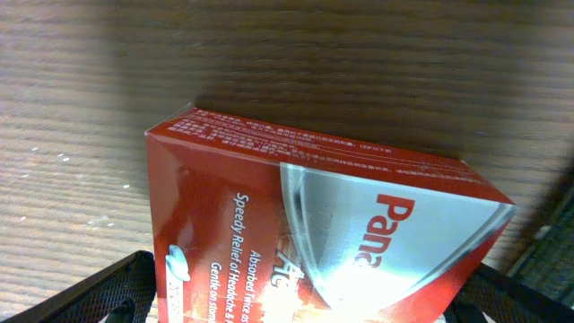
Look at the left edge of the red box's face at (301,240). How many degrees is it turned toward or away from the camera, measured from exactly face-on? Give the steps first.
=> Normal (right, down, forward): x=-0.09, y=0.40, z=-0.91
Result: 3° away from the camera.
